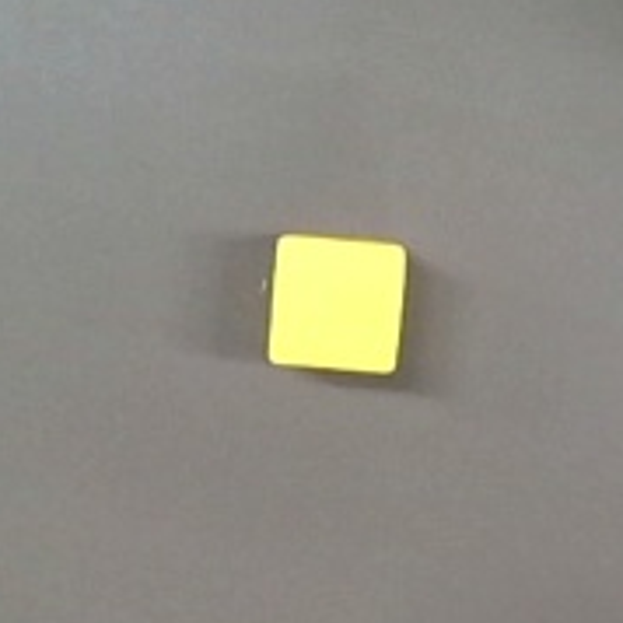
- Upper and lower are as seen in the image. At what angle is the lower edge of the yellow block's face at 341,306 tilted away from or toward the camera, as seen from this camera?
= 2 degrees away from the camera
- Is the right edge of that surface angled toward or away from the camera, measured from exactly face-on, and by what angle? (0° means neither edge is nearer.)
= 4 degrees away from the camera
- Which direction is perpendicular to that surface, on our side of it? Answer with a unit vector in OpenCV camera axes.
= x=0.06, y=0.05, z=-1.00
